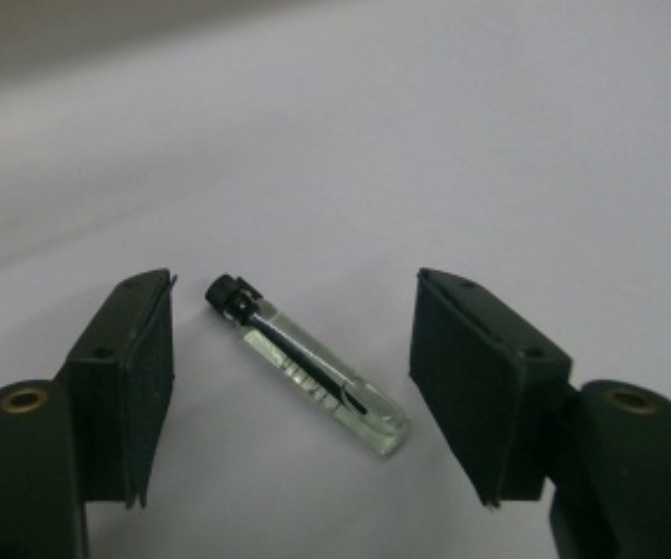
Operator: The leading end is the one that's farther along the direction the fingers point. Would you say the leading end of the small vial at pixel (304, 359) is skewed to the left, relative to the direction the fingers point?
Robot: Yes
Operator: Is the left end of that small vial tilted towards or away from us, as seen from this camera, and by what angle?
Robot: Away by 3 degrees
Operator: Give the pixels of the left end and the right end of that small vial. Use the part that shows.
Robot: (216, 283) and (399, 442)
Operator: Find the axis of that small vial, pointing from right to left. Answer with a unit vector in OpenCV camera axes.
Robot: x=-0.77, y=-0.63, z=0.10
